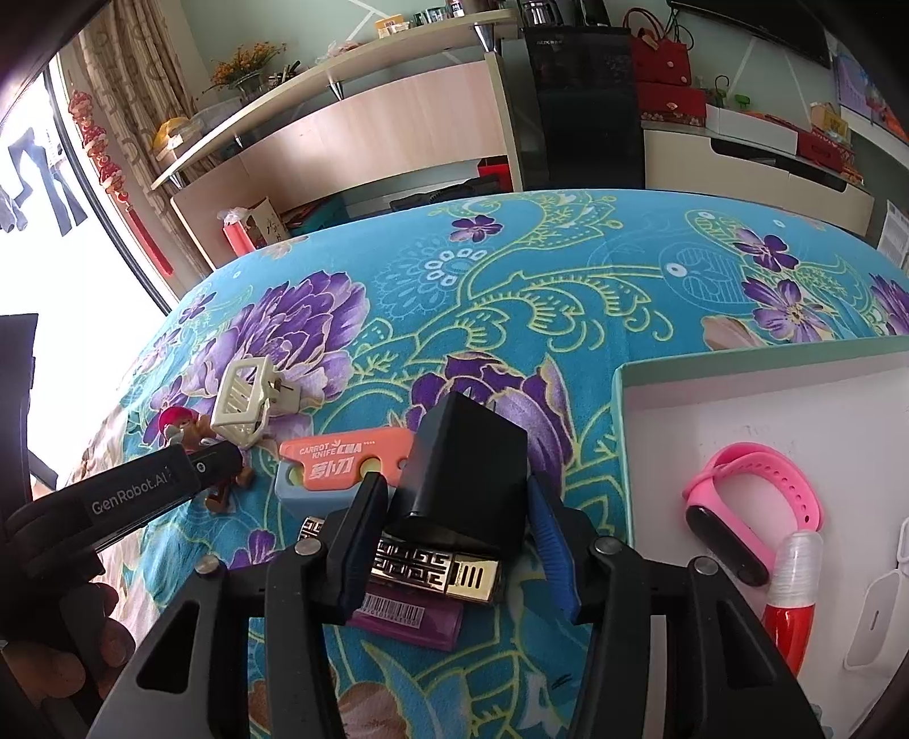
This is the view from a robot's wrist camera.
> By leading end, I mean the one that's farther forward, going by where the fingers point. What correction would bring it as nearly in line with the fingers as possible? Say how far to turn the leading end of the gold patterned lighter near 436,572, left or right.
Turn it right by 72 deg
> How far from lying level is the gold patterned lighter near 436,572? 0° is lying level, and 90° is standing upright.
3 deg
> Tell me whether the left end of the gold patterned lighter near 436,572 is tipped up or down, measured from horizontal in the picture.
Up
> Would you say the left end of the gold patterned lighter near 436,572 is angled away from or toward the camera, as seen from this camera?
Away
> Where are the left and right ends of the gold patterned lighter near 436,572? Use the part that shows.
375,554 and 499,585
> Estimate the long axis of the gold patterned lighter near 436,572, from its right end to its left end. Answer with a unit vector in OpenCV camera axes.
x=-0.95, y=-0.08, z=0.30
